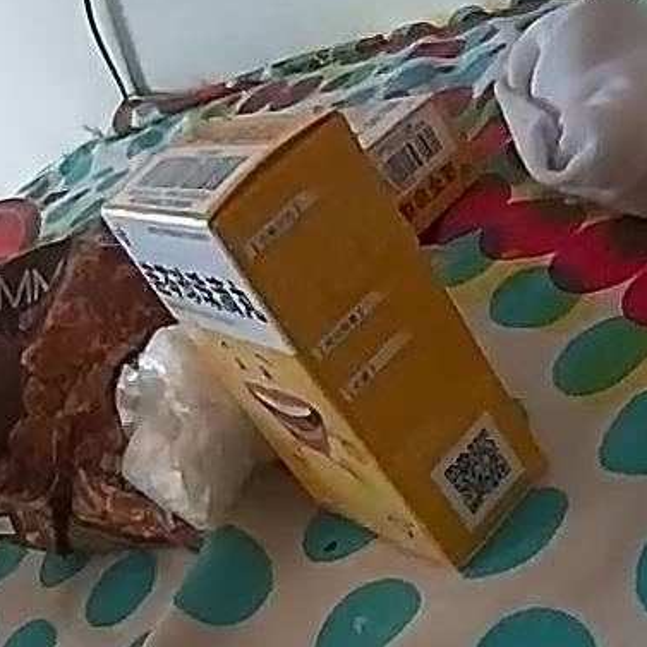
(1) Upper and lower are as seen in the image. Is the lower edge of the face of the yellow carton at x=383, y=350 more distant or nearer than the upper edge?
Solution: More distant.
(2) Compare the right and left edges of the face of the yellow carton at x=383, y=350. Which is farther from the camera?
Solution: Right.
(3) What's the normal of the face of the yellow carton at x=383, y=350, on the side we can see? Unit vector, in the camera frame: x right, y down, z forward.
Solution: [0.46, 0.18, -0.87]
